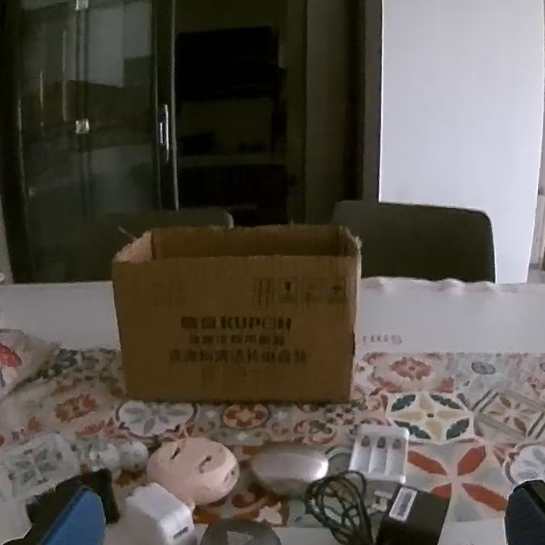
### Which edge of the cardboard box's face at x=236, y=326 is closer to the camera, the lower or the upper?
The upper edge

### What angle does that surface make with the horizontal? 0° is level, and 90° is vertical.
88 deg

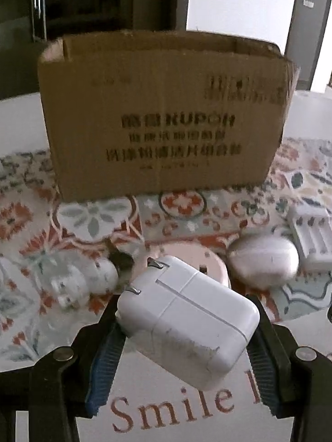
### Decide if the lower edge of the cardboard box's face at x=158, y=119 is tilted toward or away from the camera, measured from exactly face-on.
Away from the camera

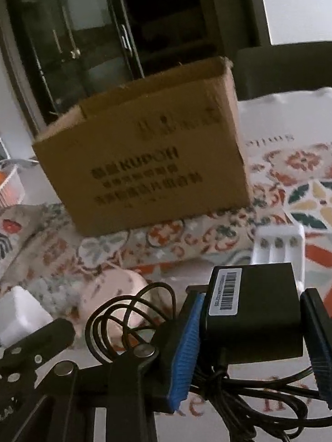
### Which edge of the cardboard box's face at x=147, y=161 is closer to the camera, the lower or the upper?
The upper edge

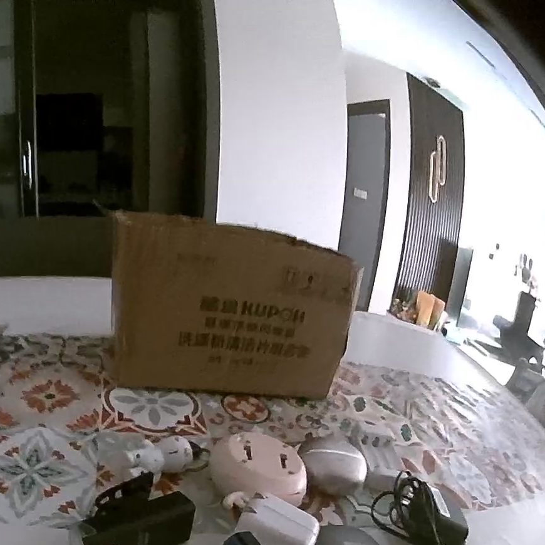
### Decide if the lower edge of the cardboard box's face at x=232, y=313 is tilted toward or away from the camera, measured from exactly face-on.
Away from the camera

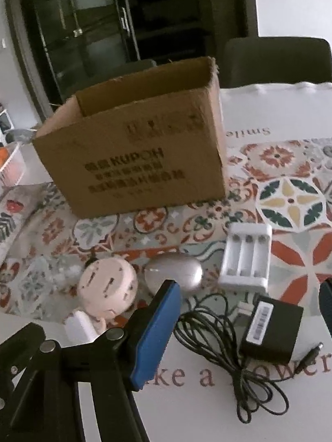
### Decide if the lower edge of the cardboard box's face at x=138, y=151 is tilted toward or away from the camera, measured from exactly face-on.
Away from the camera

